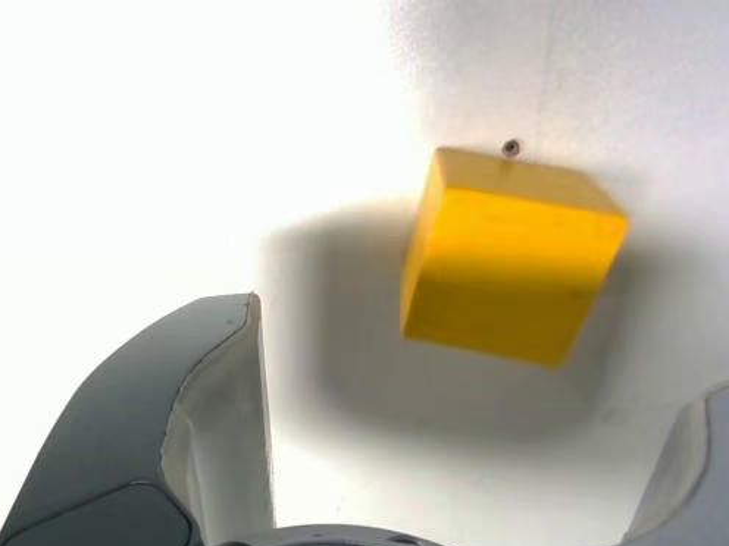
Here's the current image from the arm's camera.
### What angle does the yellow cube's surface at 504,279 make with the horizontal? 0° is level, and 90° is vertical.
2°

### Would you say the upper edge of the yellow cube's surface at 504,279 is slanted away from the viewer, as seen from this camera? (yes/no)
no

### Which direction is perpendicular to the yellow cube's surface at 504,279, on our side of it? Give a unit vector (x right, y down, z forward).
x=-0.02, y=0.39, z=-0.92

